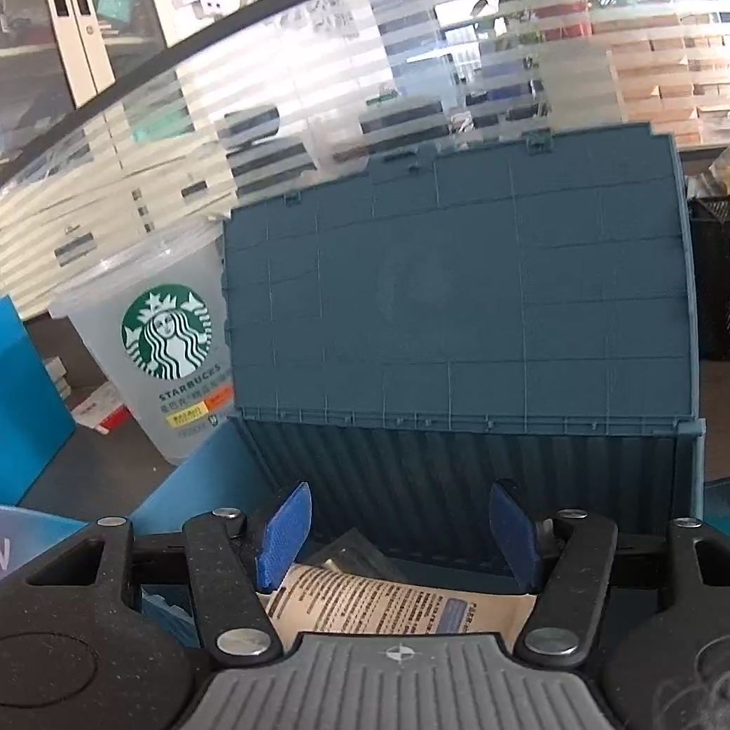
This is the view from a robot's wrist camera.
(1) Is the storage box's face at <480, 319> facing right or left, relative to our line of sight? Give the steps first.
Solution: Normal (right, down, forward): x=-0.55, y=0.08, z=-0.83
Result: Left.
